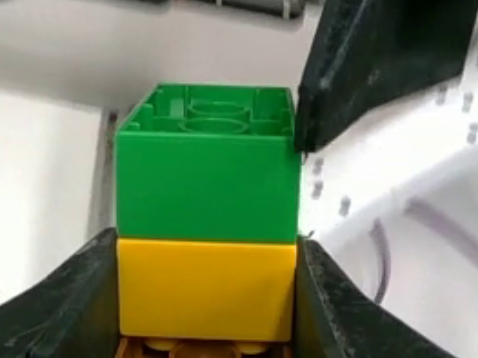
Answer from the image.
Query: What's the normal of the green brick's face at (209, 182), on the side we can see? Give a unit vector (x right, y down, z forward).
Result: [-0.02, 0.30, -0.95]
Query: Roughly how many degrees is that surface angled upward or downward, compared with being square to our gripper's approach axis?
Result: 33 deg up
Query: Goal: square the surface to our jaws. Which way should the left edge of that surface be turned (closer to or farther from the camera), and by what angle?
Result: Turn it 1 deg closer to the camera
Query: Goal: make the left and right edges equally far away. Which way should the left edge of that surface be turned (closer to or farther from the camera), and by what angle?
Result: Turn it 3 deg closer to the camera
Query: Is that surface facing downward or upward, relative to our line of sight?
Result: Down
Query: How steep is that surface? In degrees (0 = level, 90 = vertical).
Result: 64 deg
